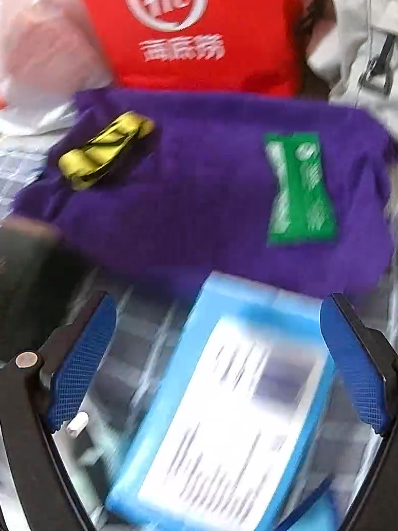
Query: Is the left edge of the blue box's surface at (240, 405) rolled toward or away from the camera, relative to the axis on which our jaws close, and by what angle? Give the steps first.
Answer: Normal (right, down, forward): [-0.23, -0.41, -0.88]
Line between the fingertips: [1.00, 0.01, -0.06]
Result: away by 11°
